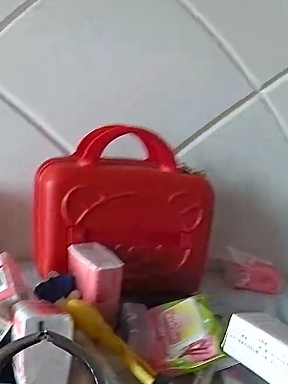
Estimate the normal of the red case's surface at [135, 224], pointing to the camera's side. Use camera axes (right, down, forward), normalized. [0.29, 0.15, -0.94]
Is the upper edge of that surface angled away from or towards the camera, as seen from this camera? Towards the camera.
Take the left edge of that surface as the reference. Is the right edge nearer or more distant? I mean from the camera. More distant.
